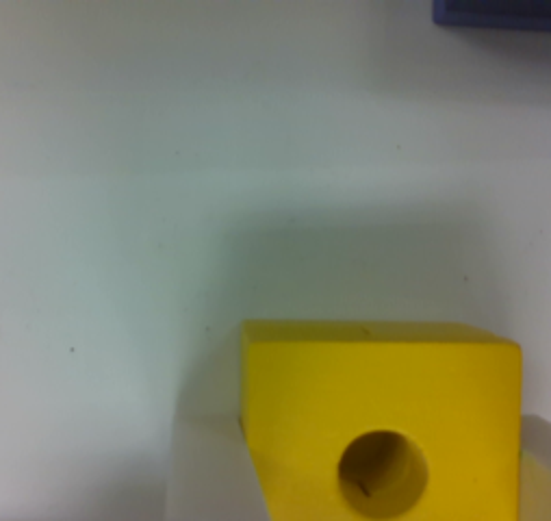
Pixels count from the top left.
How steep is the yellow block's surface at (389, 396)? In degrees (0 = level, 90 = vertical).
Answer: 2°
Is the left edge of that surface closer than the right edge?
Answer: yes
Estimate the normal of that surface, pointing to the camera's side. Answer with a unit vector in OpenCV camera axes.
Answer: [0.12, 0.02, -0.99]
